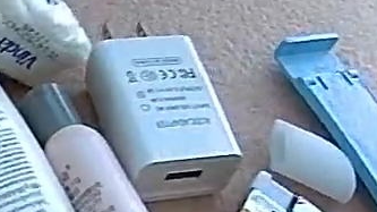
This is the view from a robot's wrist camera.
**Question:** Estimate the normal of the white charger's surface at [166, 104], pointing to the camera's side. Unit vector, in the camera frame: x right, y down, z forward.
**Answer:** (0.29, -0.61, -0.74)

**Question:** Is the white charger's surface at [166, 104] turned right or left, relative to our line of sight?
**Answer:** right

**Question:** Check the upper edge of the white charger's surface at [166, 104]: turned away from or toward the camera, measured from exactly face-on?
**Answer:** away from the camera

